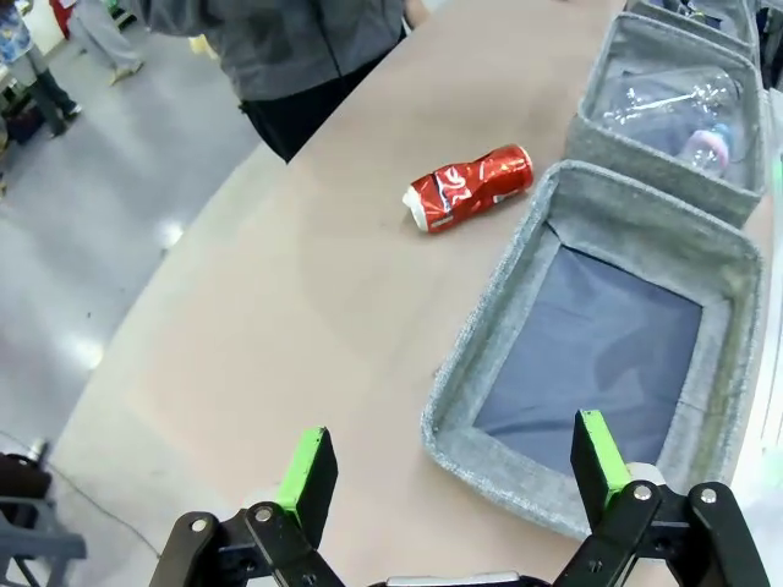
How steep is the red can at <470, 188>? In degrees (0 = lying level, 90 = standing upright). 1°
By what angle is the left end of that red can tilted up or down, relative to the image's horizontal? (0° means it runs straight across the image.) down by 24°
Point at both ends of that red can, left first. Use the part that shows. <410, 215> and <531, 162>
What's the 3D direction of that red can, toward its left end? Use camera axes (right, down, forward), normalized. (-0.90, 0.44, -0.02)
